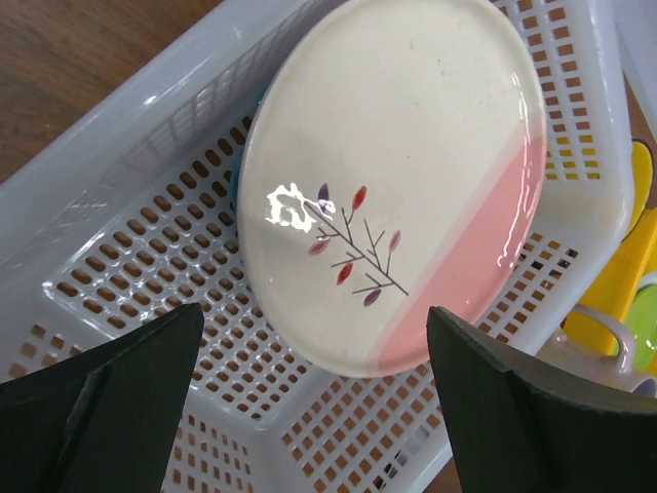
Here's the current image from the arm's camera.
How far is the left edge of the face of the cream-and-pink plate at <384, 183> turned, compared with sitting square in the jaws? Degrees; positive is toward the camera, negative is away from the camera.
31
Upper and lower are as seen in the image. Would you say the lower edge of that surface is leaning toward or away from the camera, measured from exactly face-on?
Away from the camera.
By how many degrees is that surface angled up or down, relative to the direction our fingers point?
27 degrees up.
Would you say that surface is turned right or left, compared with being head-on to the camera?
Right.
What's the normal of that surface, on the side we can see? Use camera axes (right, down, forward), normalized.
[0.51, 0.31, -0.80]
